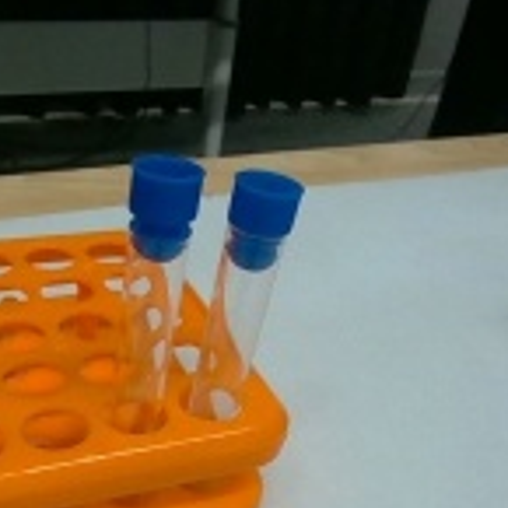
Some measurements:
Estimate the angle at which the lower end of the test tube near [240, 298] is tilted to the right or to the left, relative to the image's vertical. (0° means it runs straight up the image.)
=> left by 14°
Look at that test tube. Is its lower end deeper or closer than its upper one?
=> deeper
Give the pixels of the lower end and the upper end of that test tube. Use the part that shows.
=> [210, 419] and [272, 172]
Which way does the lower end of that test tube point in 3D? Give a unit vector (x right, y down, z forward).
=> [-0.21, 0.84, 0.50]
